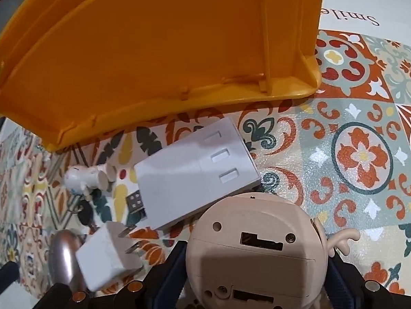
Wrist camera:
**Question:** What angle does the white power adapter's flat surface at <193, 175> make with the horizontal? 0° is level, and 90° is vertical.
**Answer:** 1 degree.

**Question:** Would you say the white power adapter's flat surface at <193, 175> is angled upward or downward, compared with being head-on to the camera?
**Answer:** Up.

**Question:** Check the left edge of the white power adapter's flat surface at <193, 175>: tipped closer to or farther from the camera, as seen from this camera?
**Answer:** Farther.

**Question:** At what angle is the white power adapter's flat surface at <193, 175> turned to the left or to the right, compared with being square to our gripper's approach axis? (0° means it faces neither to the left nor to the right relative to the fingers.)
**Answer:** Left by 5 degrees.

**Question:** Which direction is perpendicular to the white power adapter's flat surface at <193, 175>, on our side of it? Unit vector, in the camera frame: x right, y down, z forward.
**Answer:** x=-0.28, y=-0.36, z=-0.89

